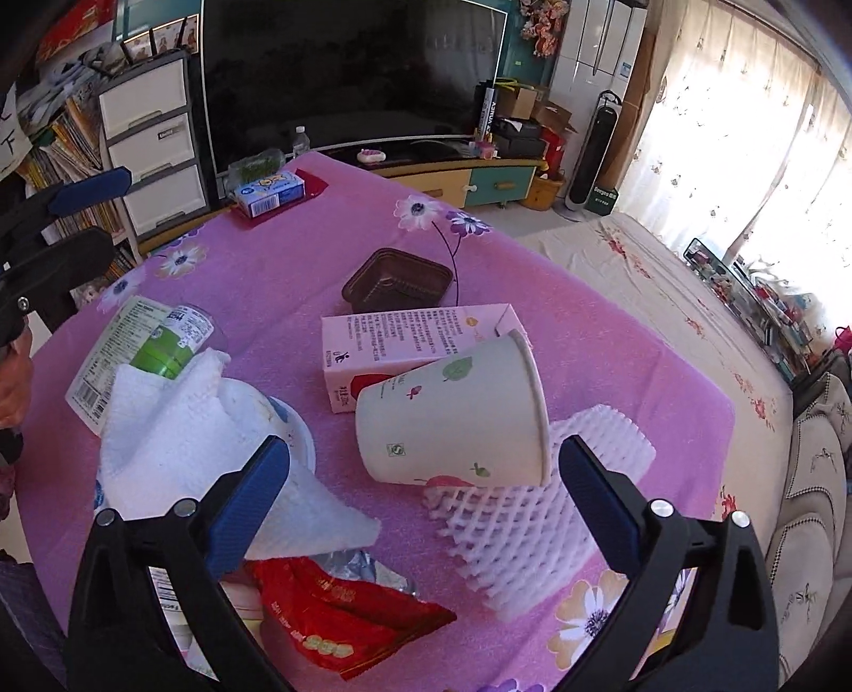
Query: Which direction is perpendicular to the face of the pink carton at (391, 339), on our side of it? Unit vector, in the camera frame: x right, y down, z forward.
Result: (0.13, -0.60, -0.79)
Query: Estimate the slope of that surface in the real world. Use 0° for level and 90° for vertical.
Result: 3°
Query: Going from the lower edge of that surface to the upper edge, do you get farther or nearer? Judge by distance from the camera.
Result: farther
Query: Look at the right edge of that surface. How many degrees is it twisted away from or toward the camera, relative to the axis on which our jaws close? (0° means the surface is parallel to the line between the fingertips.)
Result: 7° away from the camera
